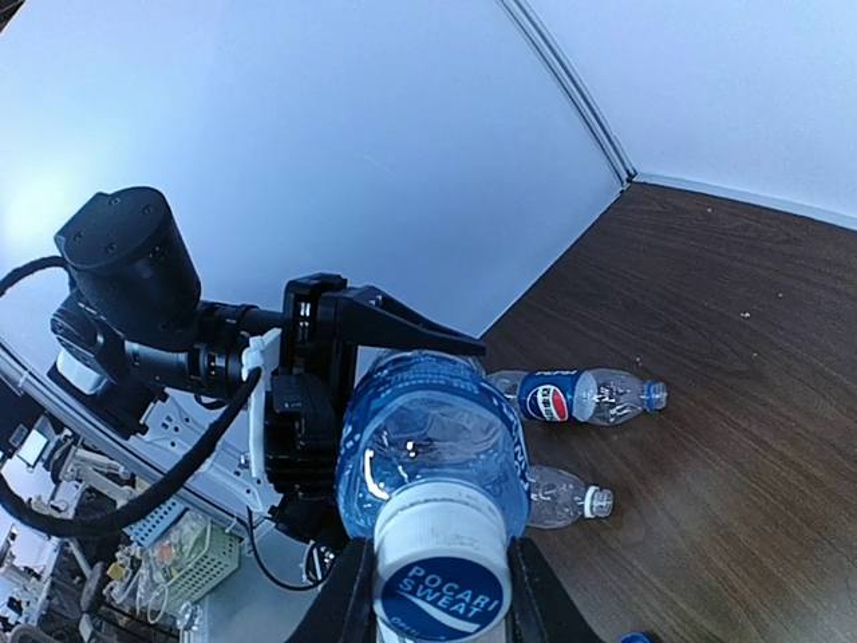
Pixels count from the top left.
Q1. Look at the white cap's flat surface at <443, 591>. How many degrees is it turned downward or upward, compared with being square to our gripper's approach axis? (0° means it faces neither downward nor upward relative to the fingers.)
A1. 23 deg up

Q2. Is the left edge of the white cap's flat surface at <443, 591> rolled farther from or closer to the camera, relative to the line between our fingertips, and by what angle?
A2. 3 deg closer

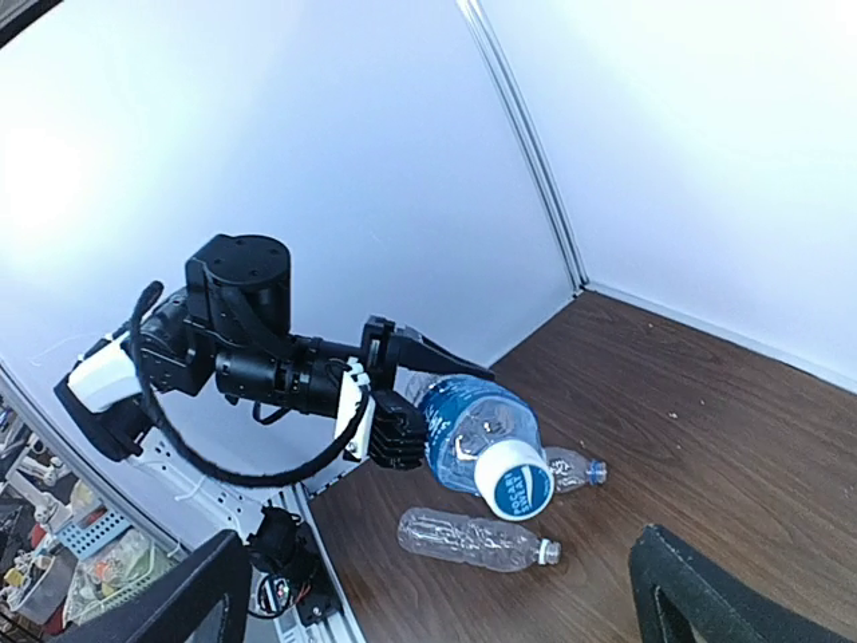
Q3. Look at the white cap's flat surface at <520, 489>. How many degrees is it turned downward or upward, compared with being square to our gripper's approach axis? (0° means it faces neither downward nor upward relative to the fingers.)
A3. 27 deg up

